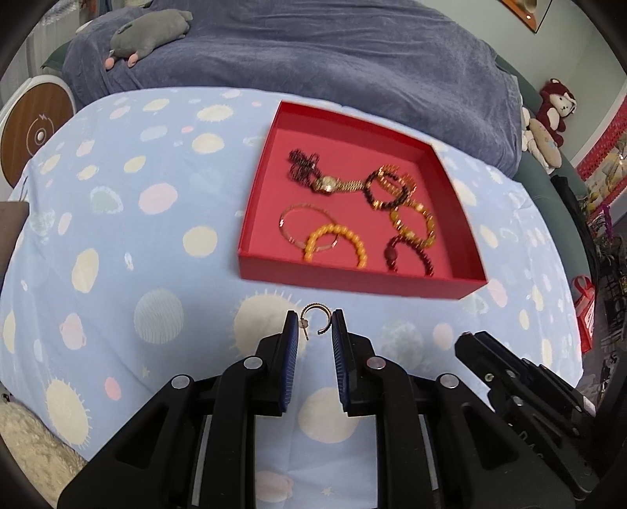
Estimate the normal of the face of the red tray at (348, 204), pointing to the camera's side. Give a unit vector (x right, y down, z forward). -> [0.22, -0.48, -0.85]
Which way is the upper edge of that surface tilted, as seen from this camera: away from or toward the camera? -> Away
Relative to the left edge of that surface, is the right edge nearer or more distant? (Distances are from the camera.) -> More distant
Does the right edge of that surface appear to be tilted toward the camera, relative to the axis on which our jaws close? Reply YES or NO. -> NO
